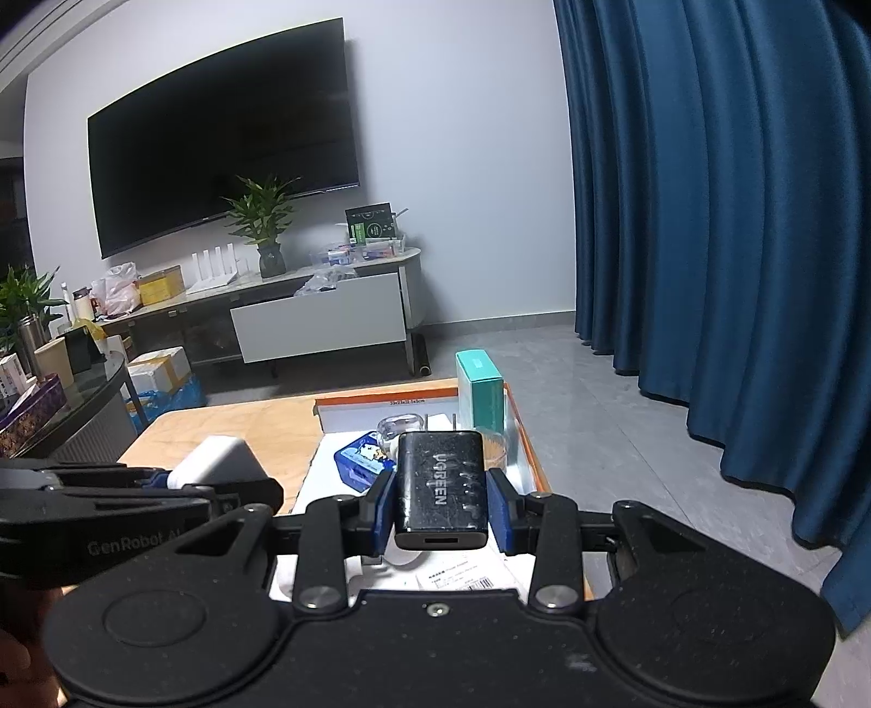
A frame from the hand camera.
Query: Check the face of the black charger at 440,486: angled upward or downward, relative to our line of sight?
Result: Upward.
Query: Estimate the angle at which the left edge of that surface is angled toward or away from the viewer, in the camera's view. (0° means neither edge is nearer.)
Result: 0 deg.
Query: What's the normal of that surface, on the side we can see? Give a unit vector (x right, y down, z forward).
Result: [-0.01, -0.73, -0.68]
